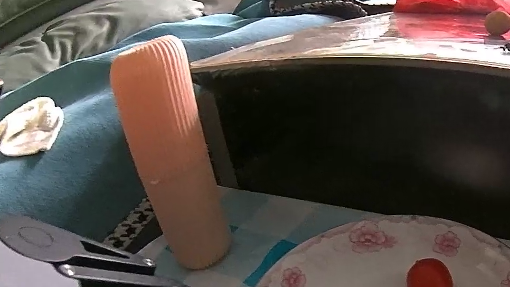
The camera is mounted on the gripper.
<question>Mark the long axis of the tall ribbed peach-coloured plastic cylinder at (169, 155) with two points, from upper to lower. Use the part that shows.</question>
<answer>(136, 46) and (215, 262)</answer>
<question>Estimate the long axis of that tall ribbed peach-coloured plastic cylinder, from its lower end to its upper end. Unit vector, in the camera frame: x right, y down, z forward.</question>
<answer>x=-0.27, y=-0.89, z=-0.37</answer>
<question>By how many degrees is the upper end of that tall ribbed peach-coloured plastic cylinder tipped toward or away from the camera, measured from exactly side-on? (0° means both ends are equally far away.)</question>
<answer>toward the camera by 20°</answer>
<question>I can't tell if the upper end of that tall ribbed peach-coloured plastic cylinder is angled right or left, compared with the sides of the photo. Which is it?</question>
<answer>left</answer>
